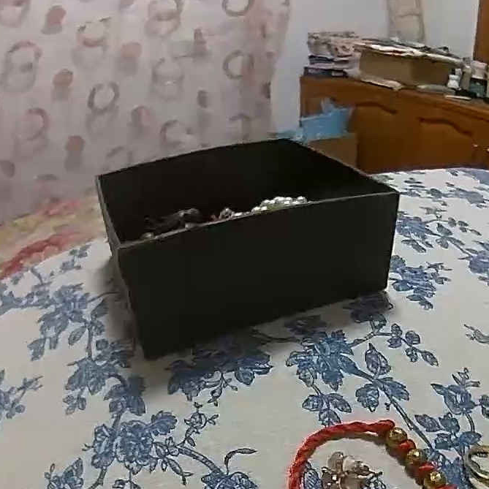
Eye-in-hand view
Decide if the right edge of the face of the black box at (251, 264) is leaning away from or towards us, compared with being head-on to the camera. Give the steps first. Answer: Normal (right, down, forward): x=0.36, y=0.41, z=-0.84
Result: away
